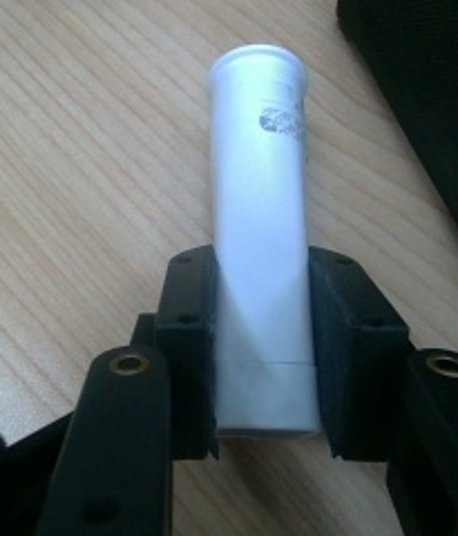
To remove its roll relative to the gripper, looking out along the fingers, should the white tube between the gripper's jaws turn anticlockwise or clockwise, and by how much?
Turn it clockwise by 2°
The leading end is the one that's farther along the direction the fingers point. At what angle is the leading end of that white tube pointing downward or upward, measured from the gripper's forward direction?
Up by 55°
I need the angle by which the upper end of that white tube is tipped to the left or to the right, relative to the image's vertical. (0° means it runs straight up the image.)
Left by 3°
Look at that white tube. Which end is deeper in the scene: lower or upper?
Upper
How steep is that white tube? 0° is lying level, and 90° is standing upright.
9°
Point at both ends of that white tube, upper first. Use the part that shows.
(248, 45) and (270, 434)
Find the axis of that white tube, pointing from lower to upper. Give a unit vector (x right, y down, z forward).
x=-0.04, y=-0.96, z=0.29
